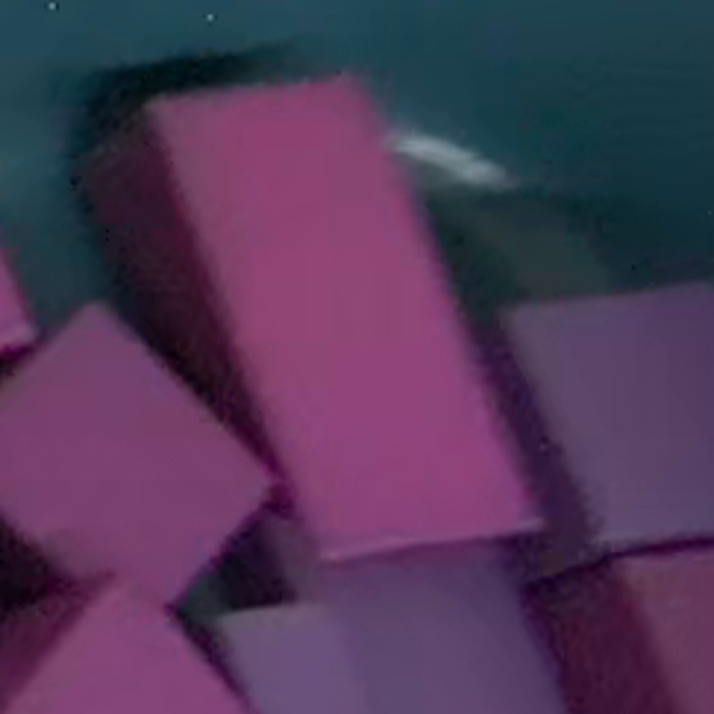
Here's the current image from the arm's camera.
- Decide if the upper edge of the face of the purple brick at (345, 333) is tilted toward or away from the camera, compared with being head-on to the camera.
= Away from the camera
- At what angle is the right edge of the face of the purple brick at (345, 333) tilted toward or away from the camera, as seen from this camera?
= 30° away from the camera
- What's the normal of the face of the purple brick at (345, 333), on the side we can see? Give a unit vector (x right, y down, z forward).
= (0.47, -0.32, -0.82)
